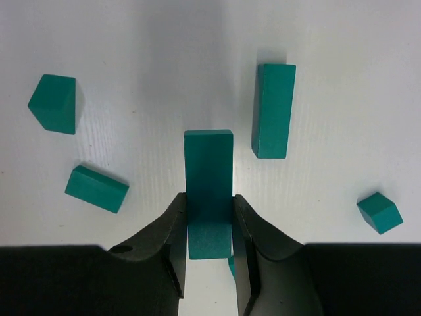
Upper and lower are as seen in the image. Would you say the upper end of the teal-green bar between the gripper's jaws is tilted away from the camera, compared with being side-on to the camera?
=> no
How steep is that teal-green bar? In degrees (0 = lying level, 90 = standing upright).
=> 4°
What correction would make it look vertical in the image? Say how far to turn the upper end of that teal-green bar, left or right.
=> turn it 1° left
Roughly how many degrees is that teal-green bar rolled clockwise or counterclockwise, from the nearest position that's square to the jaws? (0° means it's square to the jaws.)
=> 2° clockwise
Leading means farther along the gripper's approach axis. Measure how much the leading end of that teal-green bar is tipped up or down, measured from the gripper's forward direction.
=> 56° up
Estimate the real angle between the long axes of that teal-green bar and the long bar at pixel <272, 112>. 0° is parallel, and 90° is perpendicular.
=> 2°
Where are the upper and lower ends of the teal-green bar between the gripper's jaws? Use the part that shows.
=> <210, 129> and <208, 259>
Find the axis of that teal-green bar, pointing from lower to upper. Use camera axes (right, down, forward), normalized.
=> [0.02, -0.97, -0.25]
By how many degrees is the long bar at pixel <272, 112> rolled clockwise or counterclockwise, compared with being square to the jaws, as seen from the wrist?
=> 1° clockwise
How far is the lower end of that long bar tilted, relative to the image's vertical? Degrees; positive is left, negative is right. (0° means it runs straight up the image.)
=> 5
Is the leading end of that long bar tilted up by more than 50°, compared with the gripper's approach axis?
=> yes
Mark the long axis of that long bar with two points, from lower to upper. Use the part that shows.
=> <268, 159> and <276, 62>
